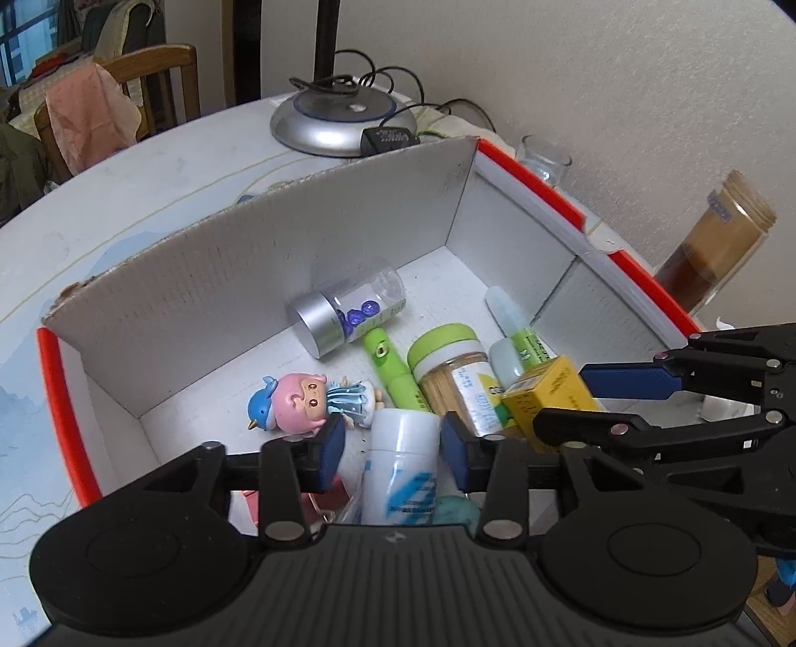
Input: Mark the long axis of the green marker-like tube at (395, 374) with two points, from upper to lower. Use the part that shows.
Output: (369, 331) and (420, 417)
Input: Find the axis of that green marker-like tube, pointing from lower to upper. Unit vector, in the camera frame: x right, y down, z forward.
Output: [-0.44, -0.66, 0.61]
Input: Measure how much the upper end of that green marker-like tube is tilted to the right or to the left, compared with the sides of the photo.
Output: 31° to the left.
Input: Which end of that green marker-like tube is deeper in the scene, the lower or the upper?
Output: The upper end.
